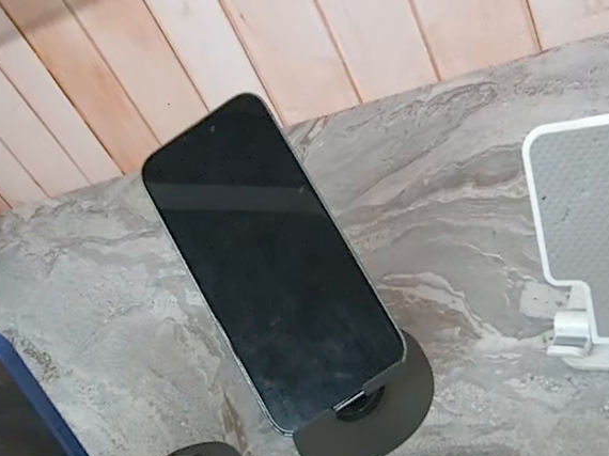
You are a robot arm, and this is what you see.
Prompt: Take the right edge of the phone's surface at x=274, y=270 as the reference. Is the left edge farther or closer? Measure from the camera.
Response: farther

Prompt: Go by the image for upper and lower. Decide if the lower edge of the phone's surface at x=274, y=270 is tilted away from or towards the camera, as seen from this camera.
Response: towards the camera

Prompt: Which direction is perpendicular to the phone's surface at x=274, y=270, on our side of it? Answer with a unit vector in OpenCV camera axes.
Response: (-0.16, -0.22, -0.96)

